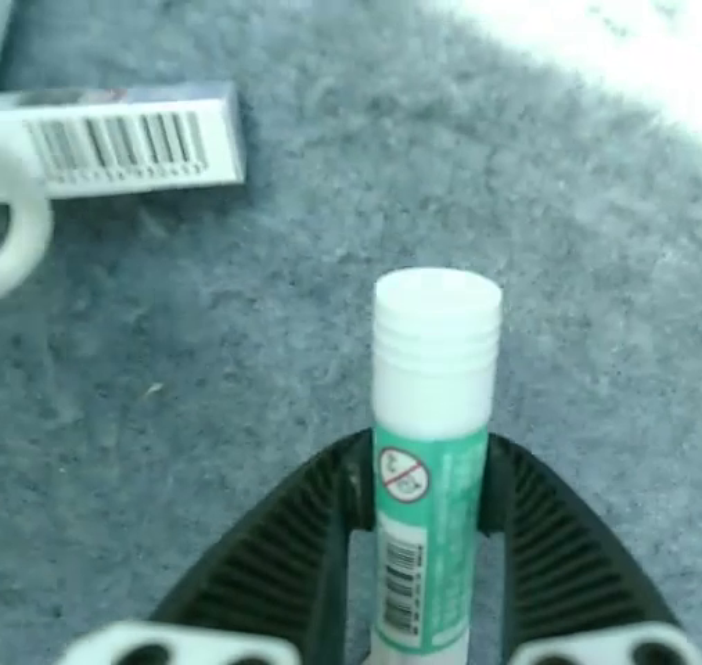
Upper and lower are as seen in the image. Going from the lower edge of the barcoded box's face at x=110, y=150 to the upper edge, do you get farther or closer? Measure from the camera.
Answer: Closer.
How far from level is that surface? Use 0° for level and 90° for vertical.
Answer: 12°.
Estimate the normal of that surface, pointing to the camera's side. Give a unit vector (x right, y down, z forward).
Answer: (-0.01, 0.53, -0.85)
